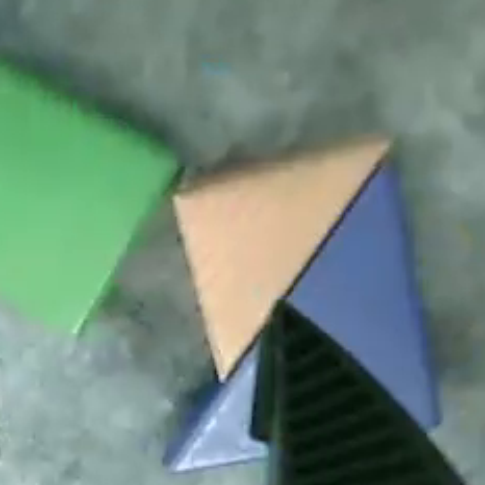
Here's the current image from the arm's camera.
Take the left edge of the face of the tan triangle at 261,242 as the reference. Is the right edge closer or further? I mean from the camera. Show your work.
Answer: Normal (right, down, forward): x=0.17, y=0.35, z=-0.92
Result: further
